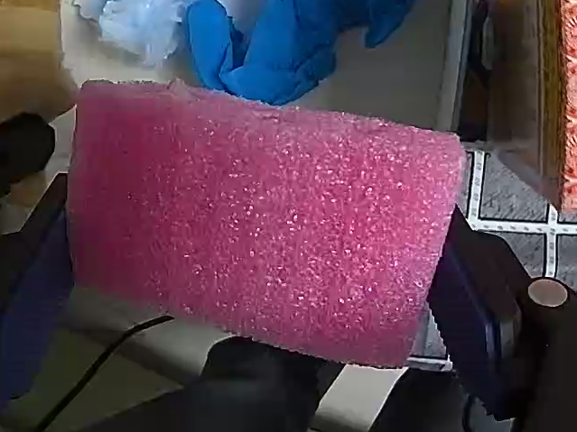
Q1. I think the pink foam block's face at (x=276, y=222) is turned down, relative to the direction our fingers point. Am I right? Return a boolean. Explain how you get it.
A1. Normal (right, down, forward): [-0.15, 0.23, -0.96]
Fingers: [-0.07, -0.55, 0.83]
Result: false

